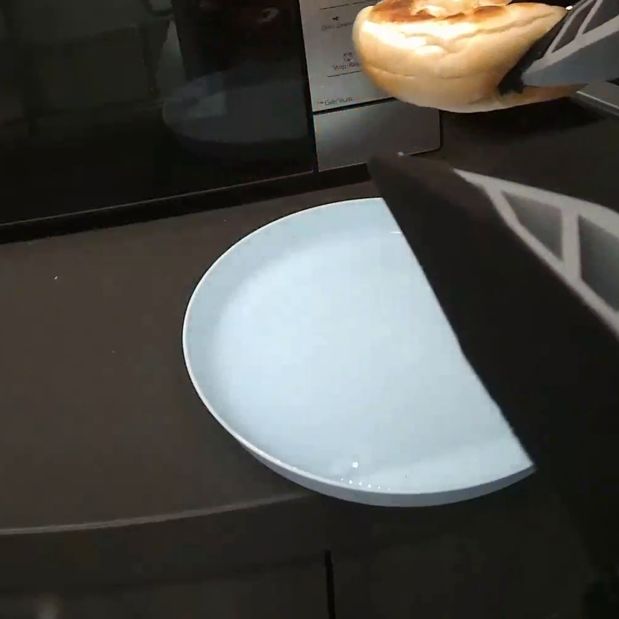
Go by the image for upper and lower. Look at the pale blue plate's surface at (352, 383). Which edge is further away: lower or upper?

upper

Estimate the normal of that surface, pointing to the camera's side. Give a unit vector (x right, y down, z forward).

(-0.03, -0.76, -0.65)

